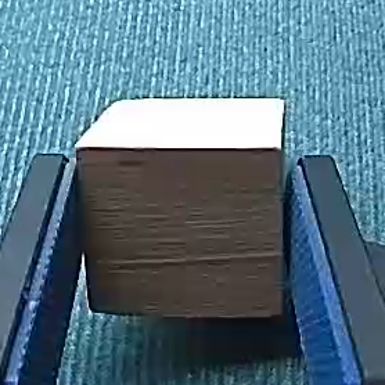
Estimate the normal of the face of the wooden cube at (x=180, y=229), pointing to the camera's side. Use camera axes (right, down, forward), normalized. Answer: (-0.12, 0.41, -0.90)
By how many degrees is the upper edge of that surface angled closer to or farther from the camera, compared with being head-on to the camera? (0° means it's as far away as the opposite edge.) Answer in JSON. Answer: {"direction": "closer", "degrees": 27}
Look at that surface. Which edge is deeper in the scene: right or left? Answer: the left edge
